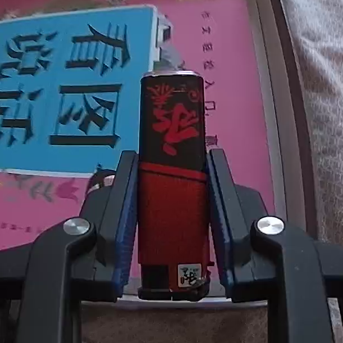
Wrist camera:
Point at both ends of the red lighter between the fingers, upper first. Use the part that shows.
x=169, y=72 and x=176, y=301
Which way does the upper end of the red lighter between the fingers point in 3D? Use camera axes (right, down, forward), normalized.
x=-0.03, y=-0.99, z=0.14
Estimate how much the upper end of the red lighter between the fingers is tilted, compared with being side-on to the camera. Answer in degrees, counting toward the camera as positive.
-6
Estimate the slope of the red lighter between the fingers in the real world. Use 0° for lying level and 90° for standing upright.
9°
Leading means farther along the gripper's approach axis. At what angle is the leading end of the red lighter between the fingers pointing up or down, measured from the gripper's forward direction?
Up by 50°
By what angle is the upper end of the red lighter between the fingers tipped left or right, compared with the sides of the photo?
Left by 2°
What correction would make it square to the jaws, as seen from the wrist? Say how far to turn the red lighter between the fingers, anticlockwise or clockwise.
Turn it clockwise by 2°
